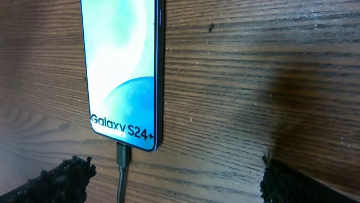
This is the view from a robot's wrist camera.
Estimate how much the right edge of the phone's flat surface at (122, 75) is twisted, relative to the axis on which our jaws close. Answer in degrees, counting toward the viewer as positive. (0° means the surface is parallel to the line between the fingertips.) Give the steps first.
Normal (right, down, forward): x=-0.46, y=0.19, z=-0.87
Line between the fingertips: x=1.00, y=0.01, z=0.00
Result: 27
